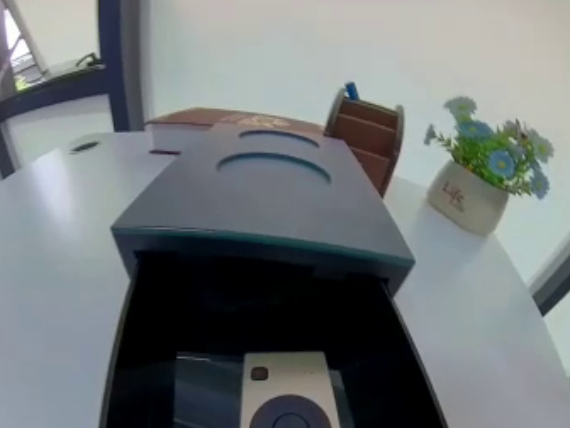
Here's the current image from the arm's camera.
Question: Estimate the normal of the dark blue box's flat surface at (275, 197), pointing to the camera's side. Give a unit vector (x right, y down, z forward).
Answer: [0.15, -0.88, -0.45]

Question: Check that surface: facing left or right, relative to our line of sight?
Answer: Right

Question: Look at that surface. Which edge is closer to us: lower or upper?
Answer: The lower edge

